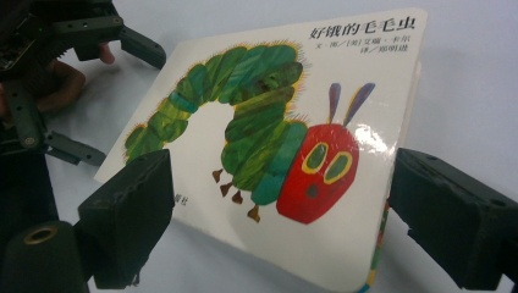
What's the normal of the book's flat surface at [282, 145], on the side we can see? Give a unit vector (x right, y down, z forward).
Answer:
(-0.46, -0.43, -0.78)
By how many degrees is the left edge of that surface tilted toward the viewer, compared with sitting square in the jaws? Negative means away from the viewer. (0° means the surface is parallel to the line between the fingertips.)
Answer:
-28
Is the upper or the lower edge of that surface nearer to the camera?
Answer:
Lower.
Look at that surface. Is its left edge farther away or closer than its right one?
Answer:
Farther away.
